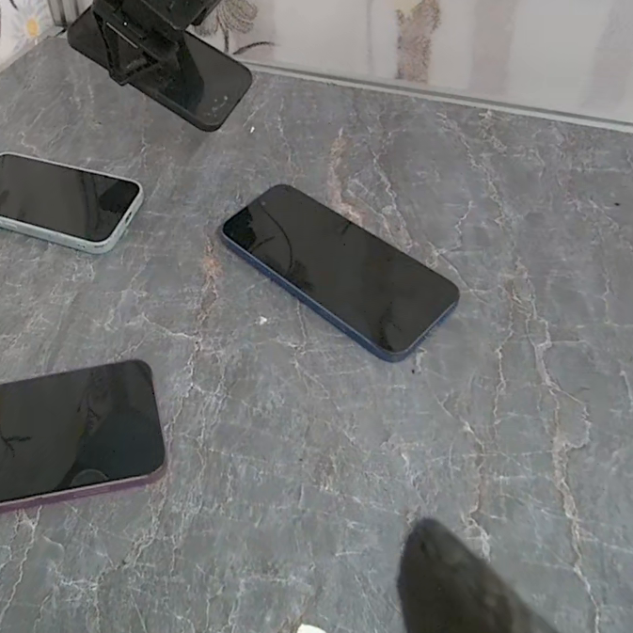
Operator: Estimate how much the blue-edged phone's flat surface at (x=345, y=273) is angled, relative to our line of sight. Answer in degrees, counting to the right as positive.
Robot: 6
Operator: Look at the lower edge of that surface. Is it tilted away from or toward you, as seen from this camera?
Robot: Toward
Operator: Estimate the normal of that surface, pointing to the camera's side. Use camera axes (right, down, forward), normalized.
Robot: [0.05, -0.63, -0.77]
